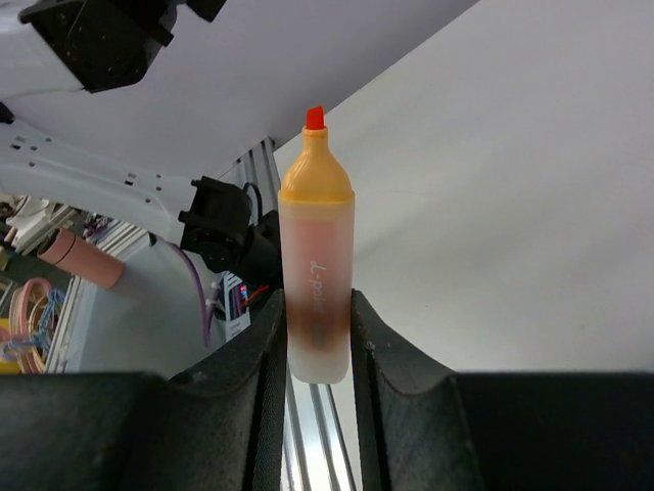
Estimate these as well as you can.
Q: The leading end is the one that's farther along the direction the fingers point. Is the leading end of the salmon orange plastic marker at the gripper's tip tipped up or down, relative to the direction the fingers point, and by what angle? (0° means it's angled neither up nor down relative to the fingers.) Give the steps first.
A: Ends: upper (314, 107); lower (320, 383)
Axis, lower to upper (right, down, forward): x=-0.01, y=-0.91, z=-0.41
Fingers: x=-0.01, y=-0.76, z=0.65
Result: 65 degrees up
